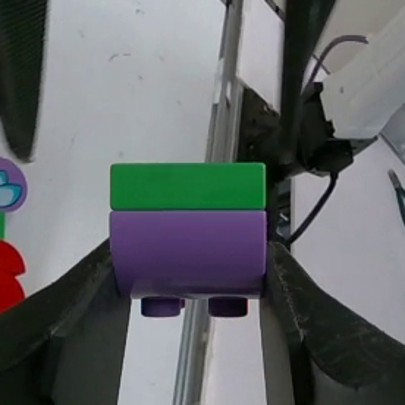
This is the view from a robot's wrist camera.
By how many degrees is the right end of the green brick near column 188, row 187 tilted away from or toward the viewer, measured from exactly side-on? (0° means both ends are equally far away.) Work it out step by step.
Ends: right column 264, row 187; left column 110, row 187
Axis, left to right (right, down, forward): [1.00, 0.00, -0.04]
Result: 4° toward
